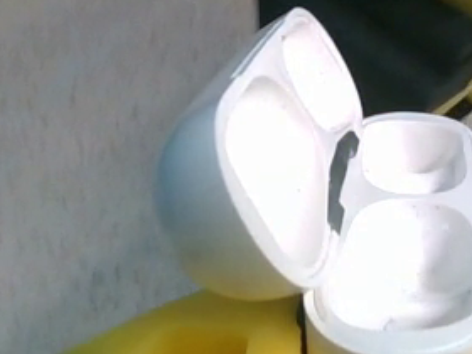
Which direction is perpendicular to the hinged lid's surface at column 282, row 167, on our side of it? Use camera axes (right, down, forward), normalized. [0.81, -0.38, -0.44]
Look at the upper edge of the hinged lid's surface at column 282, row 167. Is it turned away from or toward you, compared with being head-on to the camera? Away
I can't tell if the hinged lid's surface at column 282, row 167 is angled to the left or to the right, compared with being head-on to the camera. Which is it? Right
